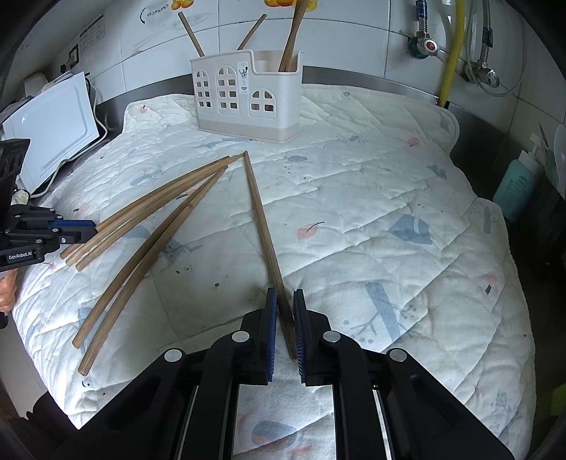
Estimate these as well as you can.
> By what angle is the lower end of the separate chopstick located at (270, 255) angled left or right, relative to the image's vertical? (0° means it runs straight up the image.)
Right by 15°.
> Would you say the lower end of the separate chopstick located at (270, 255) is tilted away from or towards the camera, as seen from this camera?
Towards.
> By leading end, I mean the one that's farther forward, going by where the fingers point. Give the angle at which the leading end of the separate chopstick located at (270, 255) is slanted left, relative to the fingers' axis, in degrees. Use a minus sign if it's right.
16
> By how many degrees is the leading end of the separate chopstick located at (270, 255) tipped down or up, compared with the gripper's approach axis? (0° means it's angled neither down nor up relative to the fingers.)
Up by 33°.
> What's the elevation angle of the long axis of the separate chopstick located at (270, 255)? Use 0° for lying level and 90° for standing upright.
0°.
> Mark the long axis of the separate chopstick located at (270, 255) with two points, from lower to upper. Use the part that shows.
(298, 359) and (244, 151)
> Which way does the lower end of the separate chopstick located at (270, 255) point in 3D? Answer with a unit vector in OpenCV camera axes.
x=0.23, y=0.68, z=-0.69
